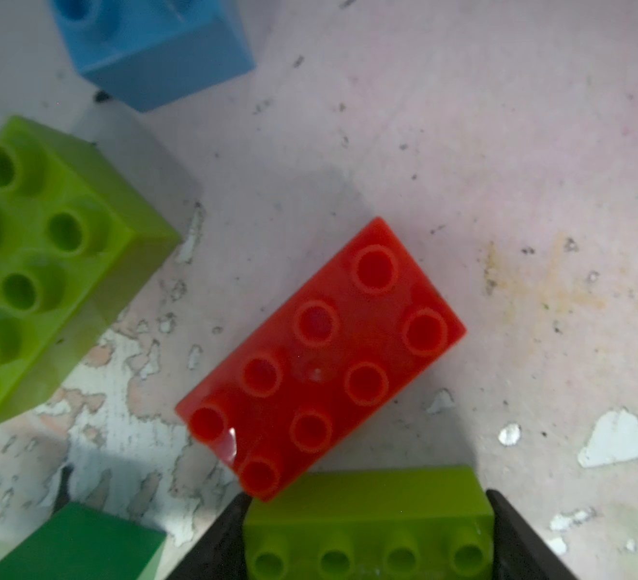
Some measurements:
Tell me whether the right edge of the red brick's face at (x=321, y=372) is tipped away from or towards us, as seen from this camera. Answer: towards
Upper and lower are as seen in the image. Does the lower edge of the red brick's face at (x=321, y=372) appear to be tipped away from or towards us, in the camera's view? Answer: away
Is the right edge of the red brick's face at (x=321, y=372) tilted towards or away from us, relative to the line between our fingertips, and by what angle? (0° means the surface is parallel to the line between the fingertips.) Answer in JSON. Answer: {"direction": "towards", "degrees": 2}
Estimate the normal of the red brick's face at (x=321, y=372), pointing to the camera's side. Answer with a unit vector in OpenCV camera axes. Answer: (-0.19, 0.10, -0.98)
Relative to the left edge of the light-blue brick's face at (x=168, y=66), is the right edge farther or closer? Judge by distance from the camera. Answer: farther
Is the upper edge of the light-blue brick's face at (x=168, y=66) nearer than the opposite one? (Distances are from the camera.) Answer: yes
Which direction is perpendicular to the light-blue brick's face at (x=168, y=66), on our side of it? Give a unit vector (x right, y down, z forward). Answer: (0.30, 0.95, 0.03)
